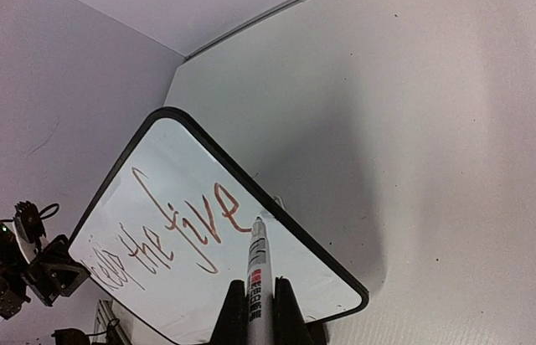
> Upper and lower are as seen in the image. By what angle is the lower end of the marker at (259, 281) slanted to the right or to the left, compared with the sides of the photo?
1° to the right
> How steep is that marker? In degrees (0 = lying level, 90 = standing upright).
35°
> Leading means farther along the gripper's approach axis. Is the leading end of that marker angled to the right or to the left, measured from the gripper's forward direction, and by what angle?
1° to the left
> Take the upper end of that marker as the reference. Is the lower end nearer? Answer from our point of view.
Yes
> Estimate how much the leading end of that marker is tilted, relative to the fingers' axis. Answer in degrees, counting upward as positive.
-23
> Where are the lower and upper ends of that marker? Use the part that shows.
(260, 344) and (258, 217)
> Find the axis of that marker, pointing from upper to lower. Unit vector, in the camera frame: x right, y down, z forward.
(0.04, 0.16, -0.99)
